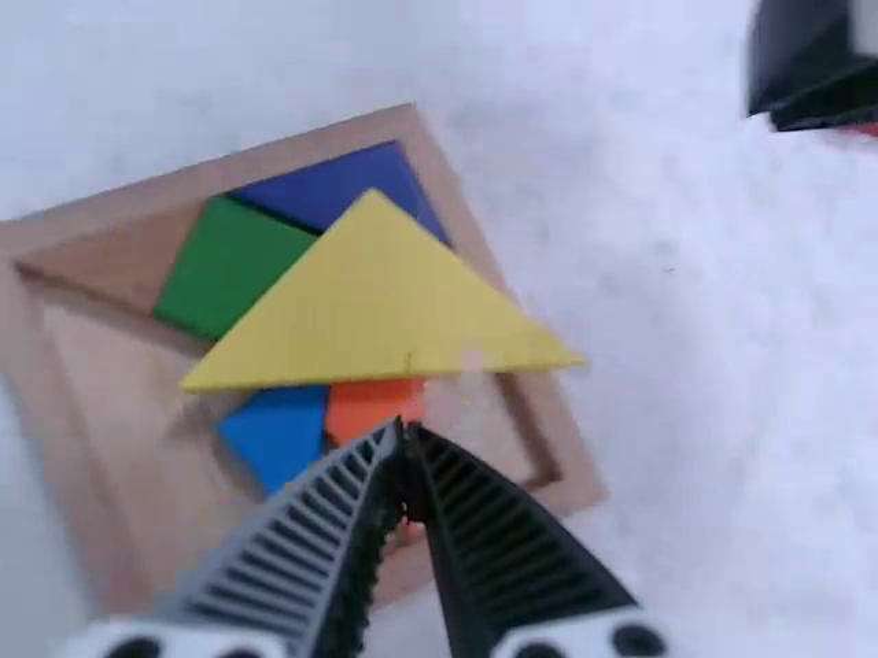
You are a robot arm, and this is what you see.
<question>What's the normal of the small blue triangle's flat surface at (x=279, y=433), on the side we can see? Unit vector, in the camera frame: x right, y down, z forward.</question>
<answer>x=0.16, y=-0.13, z=-0.98</answer>
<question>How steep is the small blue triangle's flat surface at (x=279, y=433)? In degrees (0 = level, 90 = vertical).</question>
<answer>2 degrees.</answer>
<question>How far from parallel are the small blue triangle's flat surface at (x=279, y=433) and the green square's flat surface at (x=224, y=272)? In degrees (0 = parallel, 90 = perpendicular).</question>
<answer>1 degree.</answer>
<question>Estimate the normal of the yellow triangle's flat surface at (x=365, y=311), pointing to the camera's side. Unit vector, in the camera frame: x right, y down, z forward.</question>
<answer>x=0.20, y=-0.17, z=-0.96</answer>
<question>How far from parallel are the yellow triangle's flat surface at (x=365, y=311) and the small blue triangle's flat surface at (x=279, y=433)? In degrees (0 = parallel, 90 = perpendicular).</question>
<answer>4 degrees.</answer>
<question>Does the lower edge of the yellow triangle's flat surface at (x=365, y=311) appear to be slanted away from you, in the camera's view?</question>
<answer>Nope.</answer>
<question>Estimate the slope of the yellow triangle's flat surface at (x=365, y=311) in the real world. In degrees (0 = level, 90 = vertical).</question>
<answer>4 degrees.</answer>
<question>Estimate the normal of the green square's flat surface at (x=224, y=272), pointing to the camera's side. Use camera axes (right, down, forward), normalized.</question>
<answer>x=0.14, y=-0.14, z=-0.98</answer>
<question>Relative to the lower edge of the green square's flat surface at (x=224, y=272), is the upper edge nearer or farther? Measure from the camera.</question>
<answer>Farther.</answer>
